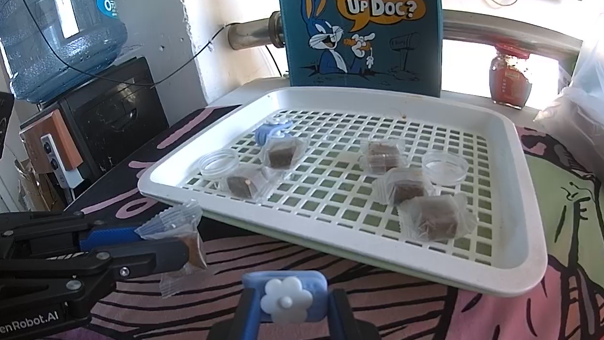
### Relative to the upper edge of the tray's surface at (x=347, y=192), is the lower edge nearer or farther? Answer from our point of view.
Nearer

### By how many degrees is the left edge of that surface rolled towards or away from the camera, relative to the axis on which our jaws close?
8 degrees away

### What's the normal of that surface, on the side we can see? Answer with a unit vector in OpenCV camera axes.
(-0.12, -0.85, -0.52)

